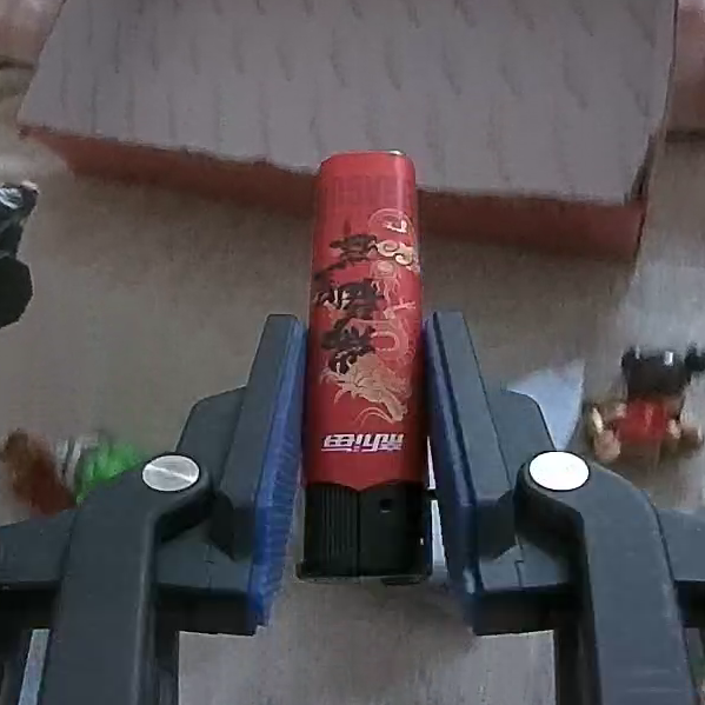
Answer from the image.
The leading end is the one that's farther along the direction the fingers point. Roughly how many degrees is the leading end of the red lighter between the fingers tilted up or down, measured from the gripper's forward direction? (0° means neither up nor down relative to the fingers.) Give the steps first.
Ends: upper column 367, row 152; lower column 364, row 579
Axis, lower to upper (right, down, forward): (0.02, -0.89, 0.47)
Fingers: (0.02, -0.51, 0.86)
Result: 31 degrees up
